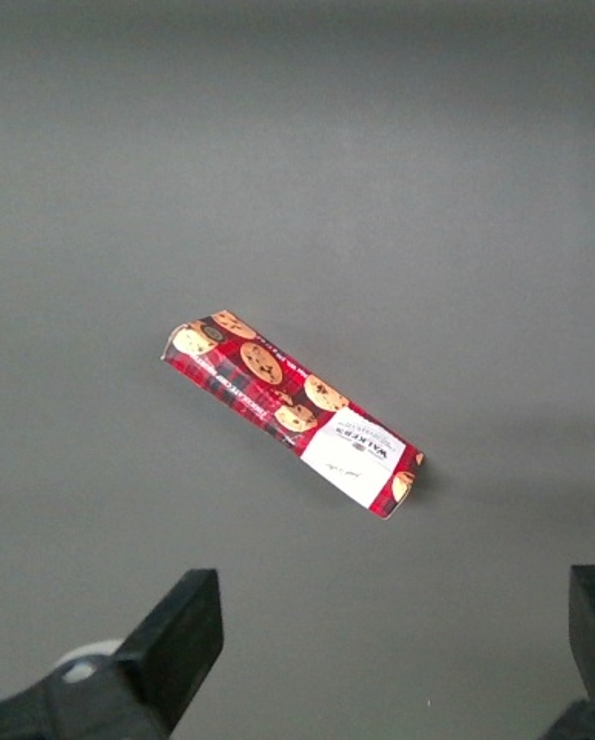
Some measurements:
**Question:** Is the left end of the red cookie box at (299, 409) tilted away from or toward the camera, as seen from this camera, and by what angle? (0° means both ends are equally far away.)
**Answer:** 7° away from the camera

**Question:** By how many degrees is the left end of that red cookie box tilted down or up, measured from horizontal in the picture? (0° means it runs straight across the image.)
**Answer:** 37° up

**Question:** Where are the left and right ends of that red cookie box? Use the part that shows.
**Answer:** (181, 321) and (409, 491)

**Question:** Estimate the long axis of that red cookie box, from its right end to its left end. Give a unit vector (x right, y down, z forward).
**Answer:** x=-0.79, y=-0.60, z=0.16

